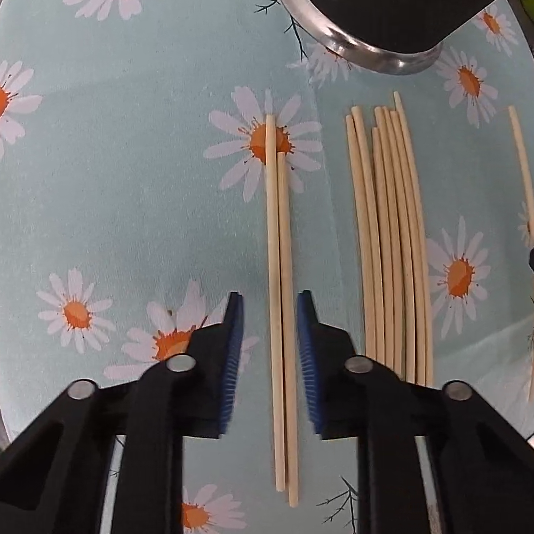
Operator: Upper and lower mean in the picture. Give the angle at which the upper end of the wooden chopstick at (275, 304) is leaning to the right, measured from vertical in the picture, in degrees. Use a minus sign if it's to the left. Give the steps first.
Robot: Ends: upper (269, 114); lower (280, 491)
Result: -2
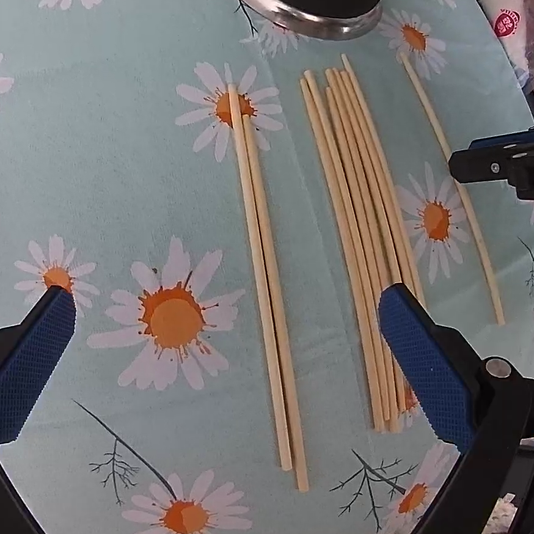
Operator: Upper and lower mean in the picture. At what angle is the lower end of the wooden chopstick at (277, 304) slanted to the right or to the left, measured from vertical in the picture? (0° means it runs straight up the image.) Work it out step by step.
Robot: Ends: lower (303, 491); upper (245, 114)
Result: 9 degrees to the right
